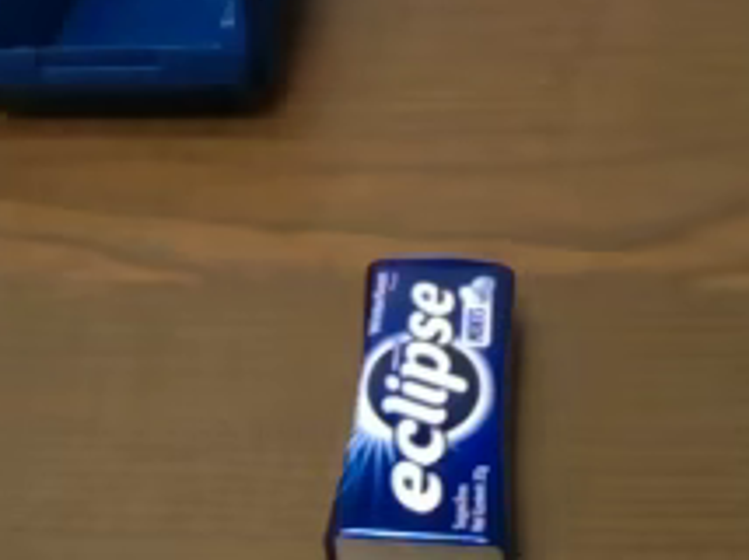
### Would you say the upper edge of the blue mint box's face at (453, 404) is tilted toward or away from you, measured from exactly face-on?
away

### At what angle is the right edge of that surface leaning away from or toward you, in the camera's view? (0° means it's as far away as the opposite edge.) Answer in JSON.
{"direction": "toward", "degrees": 2}

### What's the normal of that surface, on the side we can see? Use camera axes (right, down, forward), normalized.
x=-0.07, y=-0.68, z=-0.73

